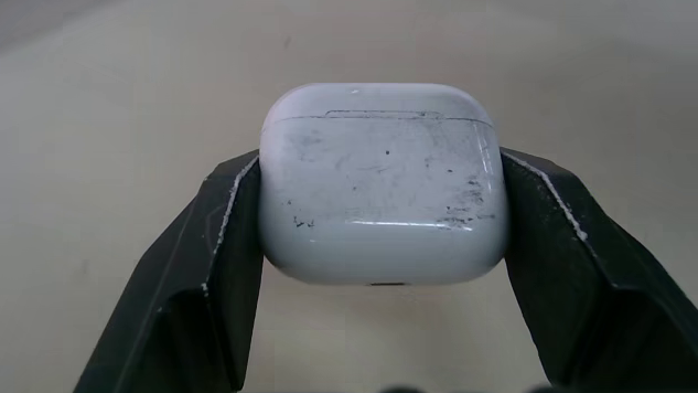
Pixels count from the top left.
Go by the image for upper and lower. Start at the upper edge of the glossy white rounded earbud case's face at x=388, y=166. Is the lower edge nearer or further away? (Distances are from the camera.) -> nearer
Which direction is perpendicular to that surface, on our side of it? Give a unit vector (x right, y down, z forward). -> x=0.02, y=-0.45, z=-0.89
